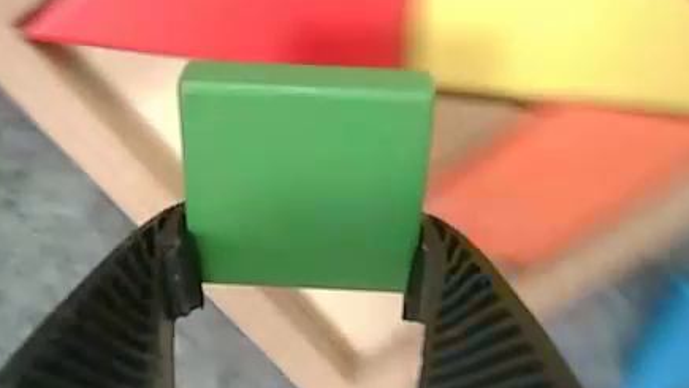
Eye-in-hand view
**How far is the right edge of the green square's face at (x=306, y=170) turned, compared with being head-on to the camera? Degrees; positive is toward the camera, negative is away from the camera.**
3

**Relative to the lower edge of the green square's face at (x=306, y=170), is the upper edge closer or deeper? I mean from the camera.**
closer

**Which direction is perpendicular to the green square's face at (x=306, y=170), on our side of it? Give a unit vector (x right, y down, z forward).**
[0.00, 0.55, -0.83]

